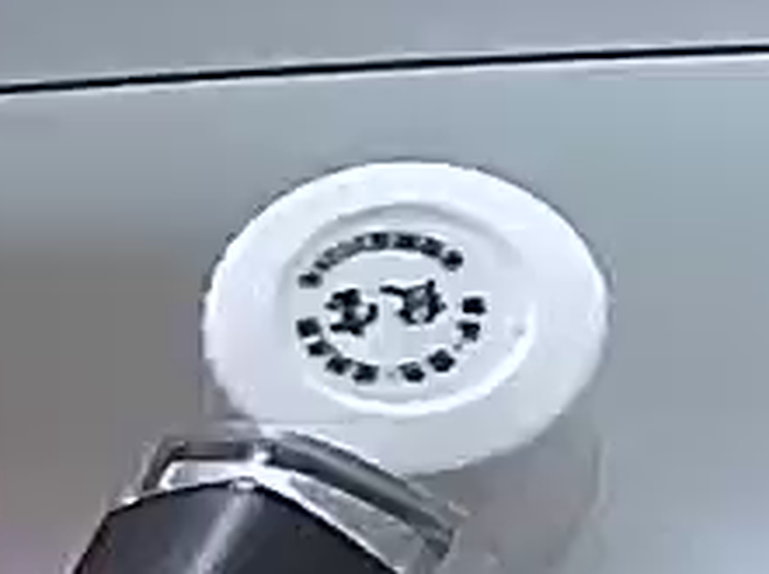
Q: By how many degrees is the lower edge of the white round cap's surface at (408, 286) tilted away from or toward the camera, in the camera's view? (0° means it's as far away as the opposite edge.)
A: 40 deg toward the camera.
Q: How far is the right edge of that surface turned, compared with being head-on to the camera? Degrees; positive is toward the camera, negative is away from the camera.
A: 1
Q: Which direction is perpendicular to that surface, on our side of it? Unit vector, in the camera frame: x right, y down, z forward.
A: (-0.02, -0.65, -0.76)
